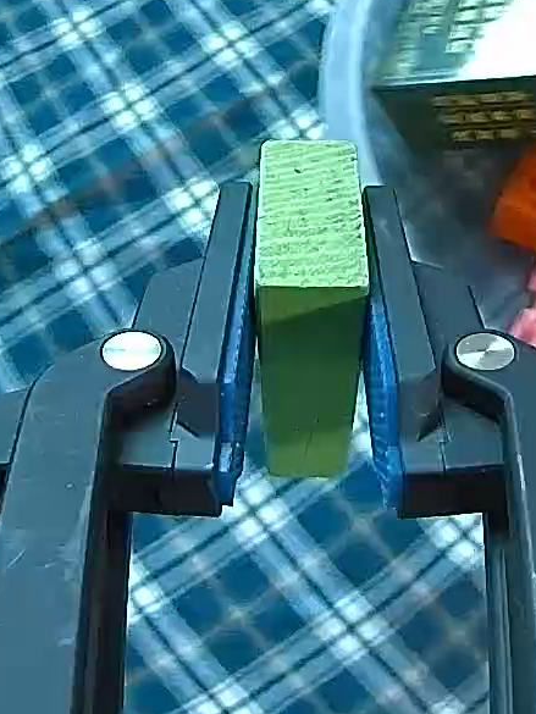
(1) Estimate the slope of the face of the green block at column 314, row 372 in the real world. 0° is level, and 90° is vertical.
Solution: 69°.
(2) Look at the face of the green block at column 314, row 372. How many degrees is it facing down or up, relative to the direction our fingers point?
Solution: Down by 14°.
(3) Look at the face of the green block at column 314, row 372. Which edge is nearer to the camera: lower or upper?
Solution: Upper.
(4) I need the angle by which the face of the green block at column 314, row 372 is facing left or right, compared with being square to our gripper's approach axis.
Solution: Left by 2°.
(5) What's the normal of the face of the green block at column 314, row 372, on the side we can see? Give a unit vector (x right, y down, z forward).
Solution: [-0.05, 0.82, -0.57]
